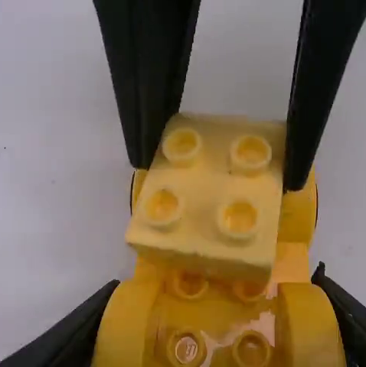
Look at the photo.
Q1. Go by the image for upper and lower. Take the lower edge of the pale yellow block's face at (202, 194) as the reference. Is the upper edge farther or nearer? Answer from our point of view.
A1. farther

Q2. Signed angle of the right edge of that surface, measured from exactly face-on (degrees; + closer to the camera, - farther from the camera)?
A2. 5

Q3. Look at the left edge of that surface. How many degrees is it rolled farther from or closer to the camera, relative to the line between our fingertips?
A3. 1 deg farther from the camera

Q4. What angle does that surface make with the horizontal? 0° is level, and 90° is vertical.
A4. 8 deg

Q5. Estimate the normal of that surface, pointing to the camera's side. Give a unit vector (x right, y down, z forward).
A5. [-0.13, -0.42, -0.90]

